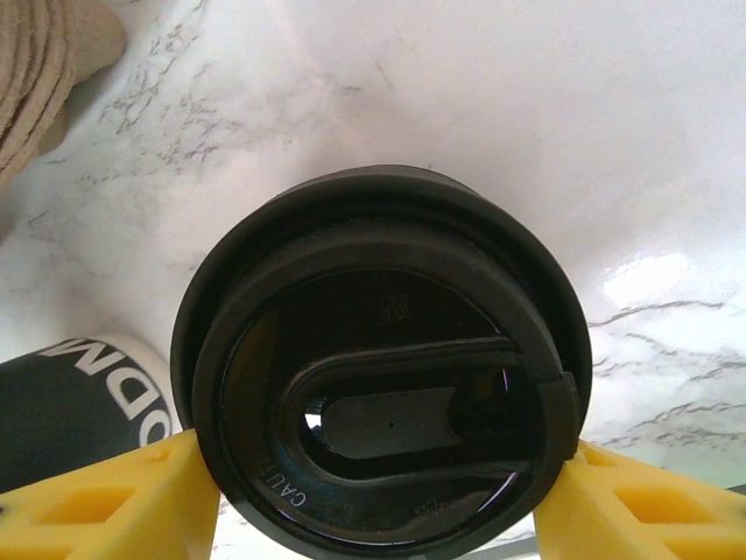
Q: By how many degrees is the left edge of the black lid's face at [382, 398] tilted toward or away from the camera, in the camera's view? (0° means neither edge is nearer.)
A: away by 2 deg
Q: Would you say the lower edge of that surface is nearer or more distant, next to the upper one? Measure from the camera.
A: more distant
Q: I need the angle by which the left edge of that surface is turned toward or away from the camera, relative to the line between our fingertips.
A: away by 3 deg
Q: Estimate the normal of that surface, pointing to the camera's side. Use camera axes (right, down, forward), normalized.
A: (-0.06, 0.22, -0.97)
